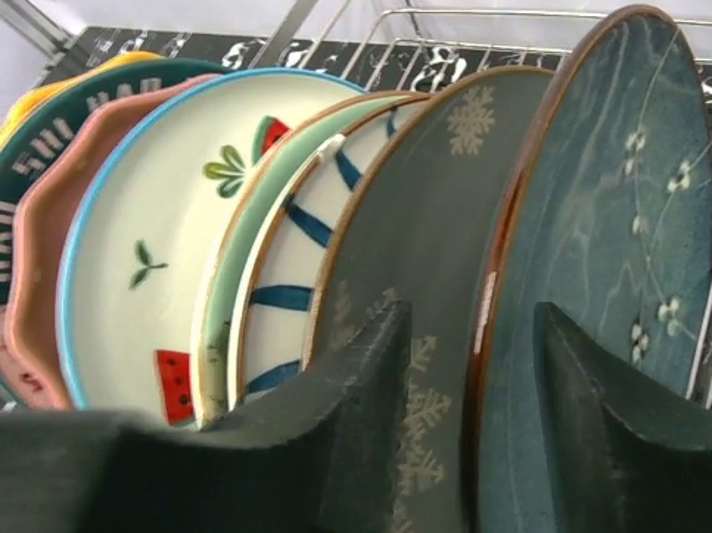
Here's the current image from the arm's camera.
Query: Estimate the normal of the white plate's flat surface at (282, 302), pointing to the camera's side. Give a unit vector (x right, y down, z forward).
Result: x=0.73, y=0.07, z=-0.68
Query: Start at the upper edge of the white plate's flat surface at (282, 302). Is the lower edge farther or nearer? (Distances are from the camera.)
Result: Farther.
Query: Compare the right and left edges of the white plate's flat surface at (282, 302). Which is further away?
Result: Right.
